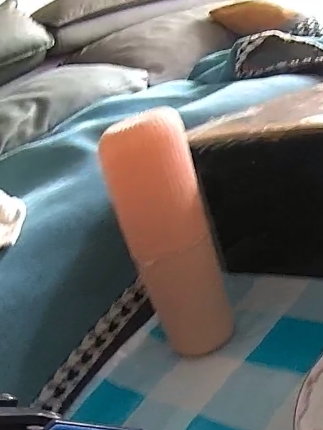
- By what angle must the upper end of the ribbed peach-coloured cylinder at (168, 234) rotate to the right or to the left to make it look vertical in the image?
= Turn it right by 19 deg
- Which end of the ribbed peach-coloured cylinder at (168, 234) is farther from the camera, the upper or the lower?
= Lower
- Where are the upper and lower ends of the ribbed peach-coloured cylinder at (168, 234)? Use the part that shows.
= (133, 116) and (212, 351)
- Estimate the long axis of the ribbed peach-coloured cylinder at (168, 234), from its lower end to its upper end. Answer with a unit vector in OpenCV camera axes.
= x=-0.34, y=-0.89, z=-0.31
